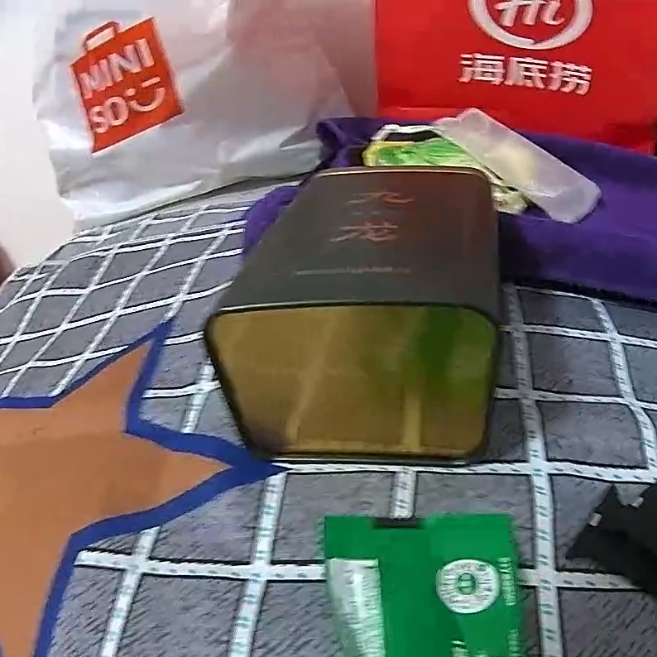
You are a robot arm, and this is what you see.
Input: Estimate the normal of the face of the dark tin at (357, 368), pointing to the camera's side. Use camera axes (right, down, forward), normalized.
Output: x=-0.20, y=0.59, z=-0.78
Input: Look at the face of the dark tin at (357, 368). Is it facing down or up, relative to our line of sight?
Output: Down.
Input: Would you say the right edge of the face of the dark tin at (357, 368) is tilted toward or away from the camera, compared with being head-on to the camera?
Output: Toward.
